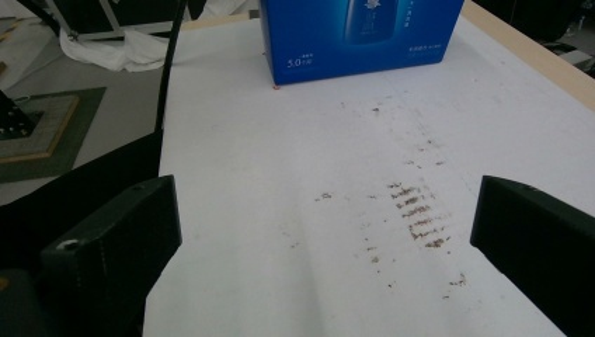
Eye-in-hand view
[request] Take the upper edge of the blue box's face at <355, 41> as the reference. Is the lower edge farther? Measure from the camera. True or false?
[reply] True
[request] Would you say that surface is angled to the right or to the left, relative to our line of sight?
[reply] Right
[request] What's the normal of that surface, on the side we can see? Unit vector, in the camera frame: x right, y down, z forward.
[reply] [0.19, 0.74, -0.64]
